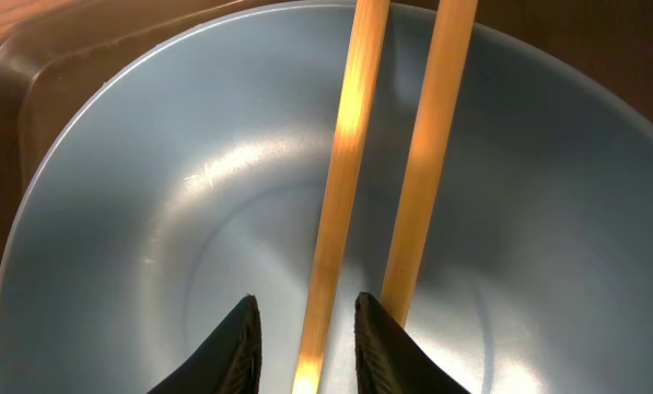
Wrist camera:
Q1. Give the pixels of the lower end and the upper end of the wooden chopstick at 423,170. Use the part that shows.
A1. 390,322 and 459,0

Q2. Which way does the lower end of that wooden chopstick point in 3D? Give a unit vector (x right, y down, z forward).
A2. x=-0.13, y=0.95, z=0.27

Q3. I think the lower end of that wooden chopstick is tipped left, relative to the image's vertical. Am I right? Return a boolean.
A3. true

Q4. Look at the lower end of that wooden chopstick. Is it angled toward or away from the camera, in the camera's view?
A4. away

